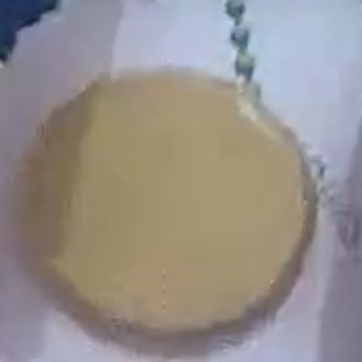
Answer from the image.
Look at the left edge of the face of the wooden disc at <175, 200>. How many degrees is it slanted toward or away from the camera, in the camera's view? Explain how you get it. Normal (right, down, forward): (-0.19, 0.13, -0.97)
Result: 12 degrees away
